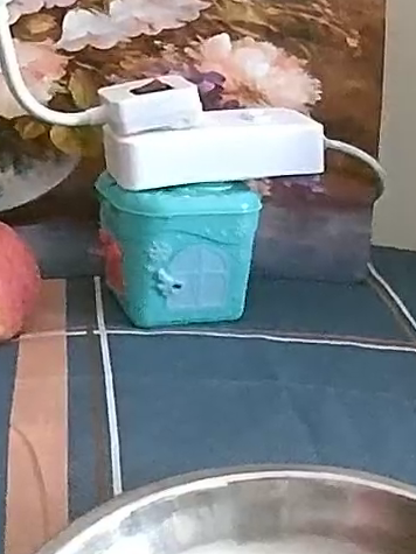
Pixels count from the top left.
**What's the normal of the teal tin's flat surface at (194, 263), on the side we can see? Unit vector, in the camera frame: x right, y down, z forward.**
(0.33, 0.43, -0.84)

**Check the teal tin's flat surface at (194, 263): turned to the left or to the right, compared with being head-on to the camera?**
right

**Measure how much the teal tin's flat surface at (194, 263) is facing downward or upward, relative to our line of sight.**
down by 26°

